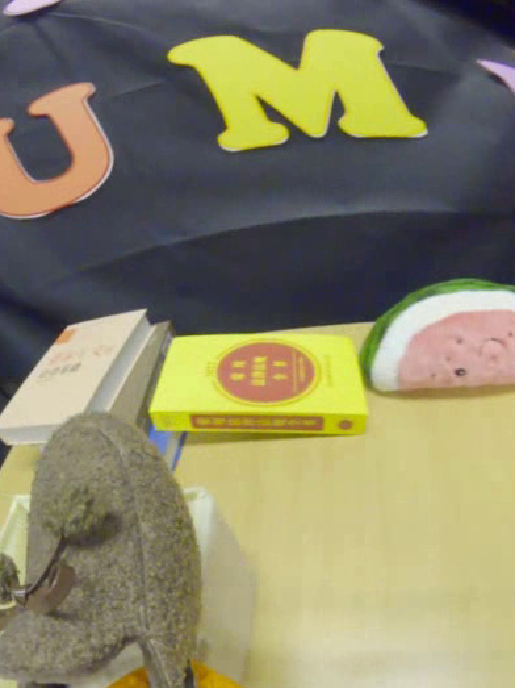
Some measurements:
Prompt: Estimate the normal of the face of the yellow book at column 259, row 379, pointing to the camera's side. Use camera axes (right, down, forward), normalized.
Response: (-0.07, -0.80, -0.60)

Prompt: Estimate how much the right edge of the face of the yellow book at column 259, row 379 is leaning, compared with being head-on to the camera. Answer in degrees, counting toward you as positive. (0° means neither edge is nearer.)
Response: 5

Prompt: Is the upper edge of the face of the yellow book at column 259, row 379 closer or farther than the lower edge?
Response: Farther

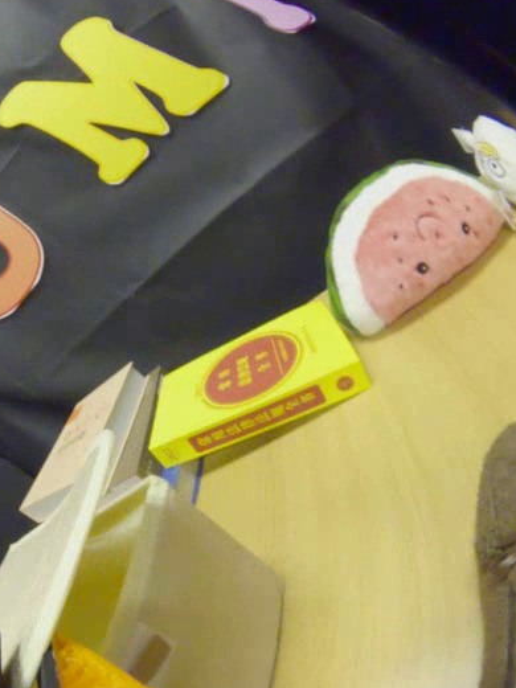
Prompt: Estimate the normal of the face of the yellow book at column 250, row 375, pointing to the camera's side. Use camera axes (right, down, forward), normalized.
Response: (-0.49, -0.73, -0.47)

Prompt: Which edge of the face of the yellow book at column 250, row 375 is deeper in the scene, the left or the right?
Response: The left edge

